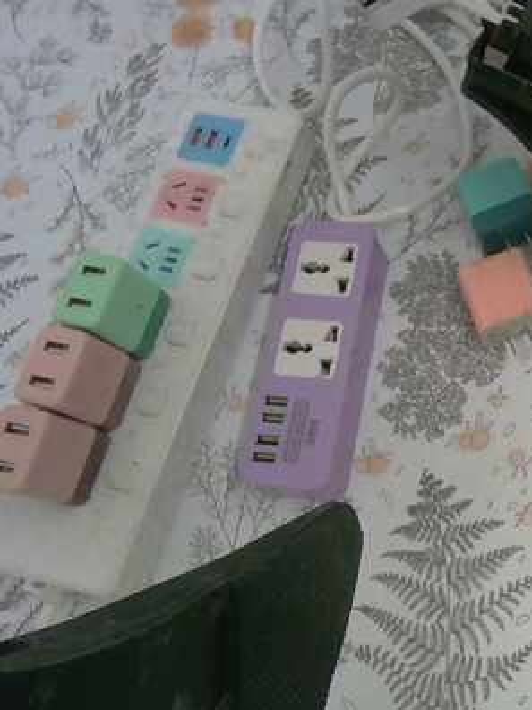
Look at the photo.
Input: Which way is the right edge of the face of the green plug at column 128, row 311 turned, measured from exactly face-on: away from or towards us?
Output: Away from us.
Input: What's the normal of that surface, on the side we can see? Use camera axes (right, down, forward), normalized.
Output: x=0.86, y=0.16, z=-0.49
